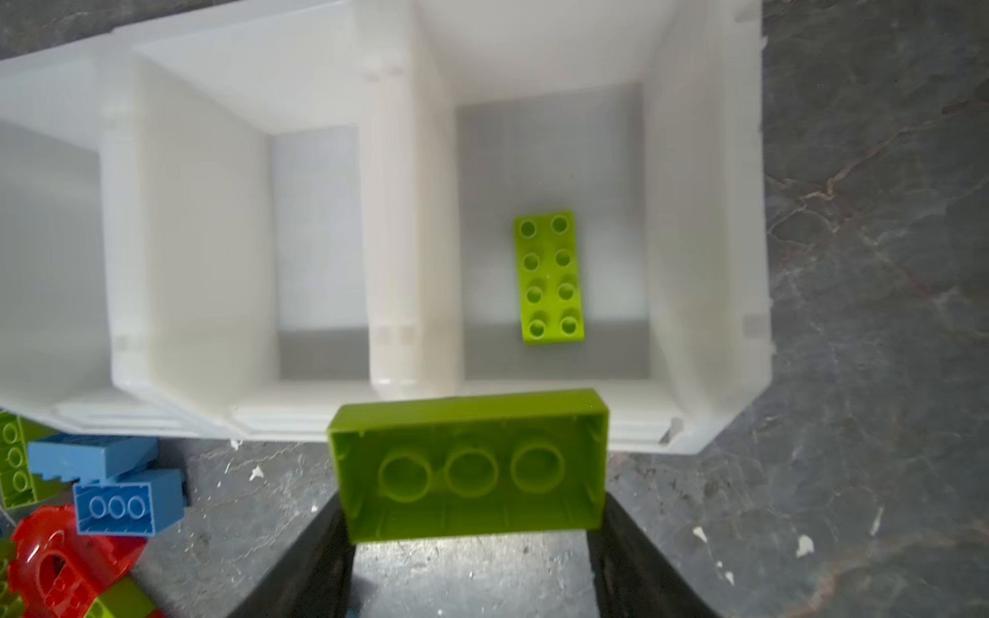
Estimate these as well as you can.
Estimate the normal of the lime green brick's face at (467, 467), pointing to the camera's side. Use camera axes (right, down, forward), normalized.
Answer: (0.10, 0.19, -0.98)
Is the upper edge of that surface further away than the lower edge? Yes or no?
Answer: No.
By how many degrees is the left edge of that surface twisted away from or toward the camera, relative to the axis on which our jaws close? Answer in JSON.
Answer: {"direction": "toward", "degrees": 2}
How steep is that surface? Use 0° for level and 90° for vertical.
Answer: 14 degrees.
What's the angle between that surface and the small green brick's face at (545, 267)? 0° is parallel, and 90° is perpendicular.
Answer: 16 degrees.
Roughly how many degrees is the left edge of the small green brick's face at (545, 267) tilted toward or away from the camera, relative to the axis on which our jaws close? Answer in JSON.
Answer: {"direction": "away", "degrees": 10}
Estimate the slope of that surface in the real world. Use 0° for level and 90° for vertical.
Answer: 2 degrees.
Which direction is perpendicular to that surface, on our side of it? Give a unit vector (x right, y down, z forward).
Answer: (-0.10, 0.00, -0.99)
